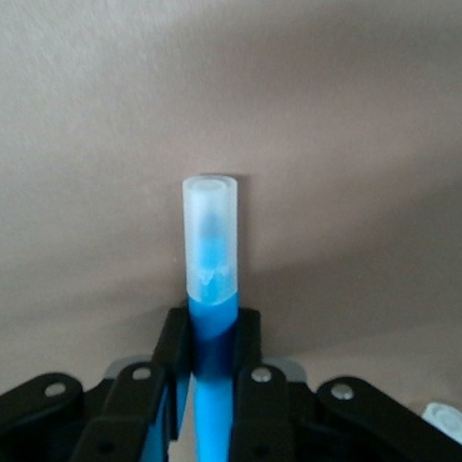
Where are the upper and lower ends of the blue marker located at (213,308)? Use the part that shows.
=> (212,175) and (214,461)
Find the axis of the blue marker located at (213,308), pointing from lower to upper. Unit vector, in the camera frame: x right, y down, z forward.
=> (0.00, -0.95, -0.32)
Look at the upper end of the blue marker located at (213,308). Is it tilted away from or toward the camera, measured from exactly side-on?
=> toward
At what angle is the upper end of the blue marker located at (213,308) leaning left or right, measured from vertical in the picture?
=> 0 deg
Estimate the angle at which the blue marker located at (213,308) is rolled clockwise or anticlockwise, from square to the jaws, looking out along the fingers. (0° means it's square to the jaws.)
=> clockwise by 1 deg
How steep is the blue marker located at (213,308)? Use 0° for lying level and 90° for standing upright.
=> 5 deg
